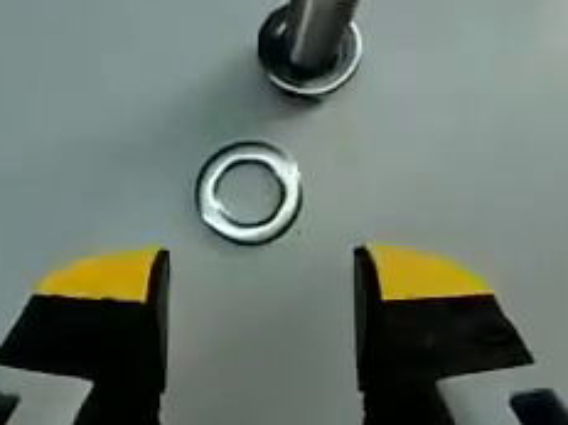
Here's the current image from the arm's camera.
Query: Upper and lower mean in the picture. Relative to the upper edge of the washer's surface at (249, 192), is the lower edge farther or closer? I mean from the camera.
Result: Closer
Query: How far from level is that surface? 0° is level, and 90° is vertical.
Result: 1°
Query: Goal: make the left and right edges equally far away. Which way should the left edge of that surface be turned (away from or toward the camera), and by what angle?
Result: Turn it 2° away from the camera
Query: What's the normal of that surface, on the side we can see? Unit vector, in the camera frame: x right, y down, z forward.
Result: x=0.10, y=-0.12, z=-0.99
